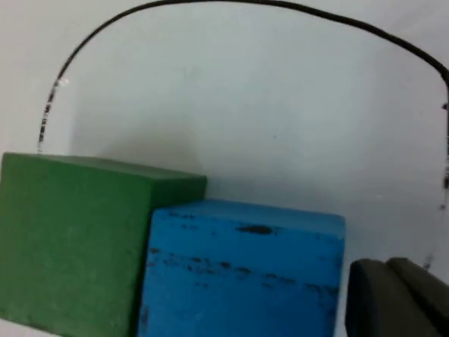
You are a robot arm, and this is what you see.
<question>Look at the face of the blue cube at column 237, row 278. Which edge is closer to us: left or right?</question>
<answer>Right.</answer>
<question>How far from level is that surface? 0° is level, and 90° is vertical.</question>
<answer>0 degrees.</answer>
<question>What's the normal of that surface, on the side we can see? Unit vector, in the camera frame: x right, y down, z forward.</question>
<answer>x=-0.23, y=-0.06, z=-0.97</answer>
